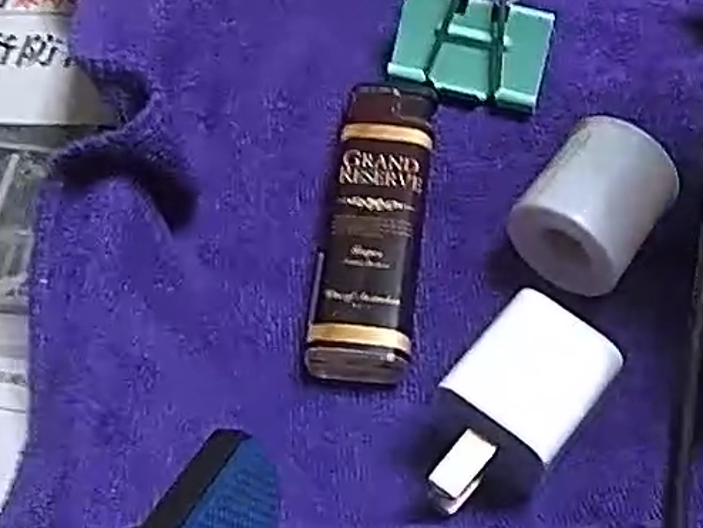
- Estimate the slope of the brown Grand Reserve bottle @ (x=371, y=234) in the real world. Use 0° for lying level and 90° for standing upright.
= 1°.
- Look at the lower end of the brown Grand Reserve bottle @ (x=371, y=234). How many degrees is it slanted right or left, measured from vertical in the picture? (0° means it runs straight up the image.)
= 7° left.
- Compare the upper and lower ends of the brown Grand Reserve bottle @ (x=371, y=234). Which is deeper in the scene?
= Upper.
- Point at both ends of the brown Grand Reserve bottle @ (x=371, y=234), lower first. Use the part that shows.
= (x=357, y=383) and (x=391, y=84)
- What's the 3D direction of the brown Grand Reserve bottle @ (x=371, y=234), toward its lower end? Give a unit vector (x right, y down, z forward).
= x=-0.11, y=0.85, z=-0.51
